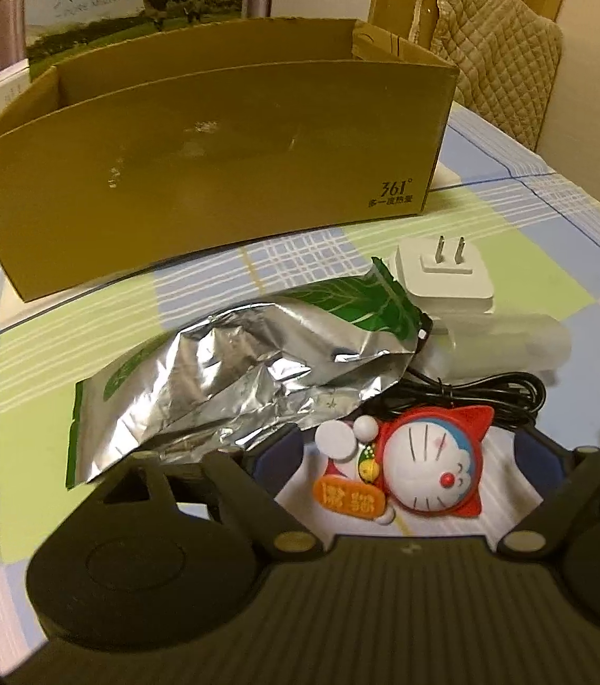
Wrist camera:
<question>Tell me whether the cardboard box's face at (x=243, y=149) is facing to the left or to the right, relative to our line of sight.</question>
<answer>Right.</answer>
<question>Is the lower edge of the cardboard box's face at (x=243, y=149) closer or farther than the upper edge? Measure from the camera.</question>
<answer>Farther.</answer>
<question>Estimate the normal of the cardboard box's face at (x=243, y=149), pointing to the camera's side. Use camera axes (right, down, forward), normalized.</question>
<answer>(0.28, 0.79, -0.54)</answer>
